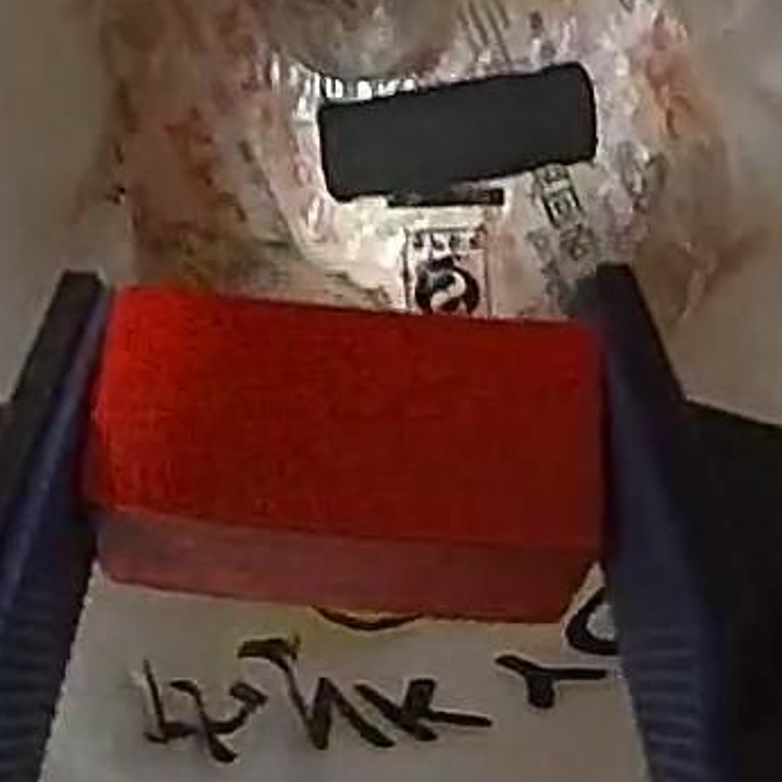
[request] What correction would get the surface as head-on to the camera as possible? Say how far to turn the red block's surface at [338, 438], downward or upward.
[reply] Turn it down by 19 degrees.
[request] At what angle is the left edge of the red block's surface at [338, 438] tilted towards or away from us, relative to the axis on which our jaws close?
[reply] 0 degrees.
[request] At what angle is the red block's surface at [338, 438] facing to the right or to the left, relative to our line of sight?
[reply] 0 degrees.
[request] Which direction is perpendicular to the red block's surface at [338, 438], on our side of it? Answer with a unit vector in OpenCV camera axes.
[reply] x=0.03, y=-0.36, z=-0.93
